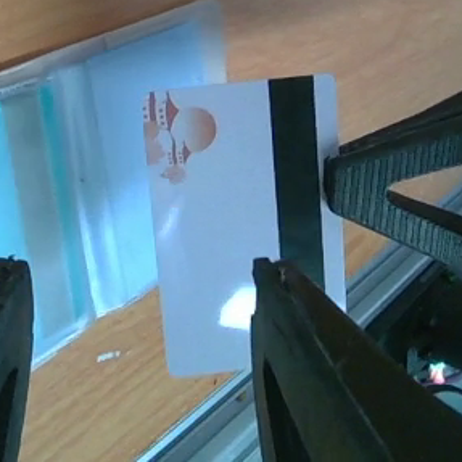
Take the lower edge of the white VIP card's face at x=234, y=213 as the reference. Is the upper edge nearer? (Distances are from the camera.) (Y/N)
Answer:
Y
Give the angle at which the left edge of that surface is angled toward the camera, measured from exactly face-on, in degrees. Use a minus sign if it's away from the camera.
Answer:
8
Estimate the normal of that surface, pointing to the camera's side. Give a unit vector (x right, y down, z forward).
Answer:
x=0.12, y=0.38, z=-0.92
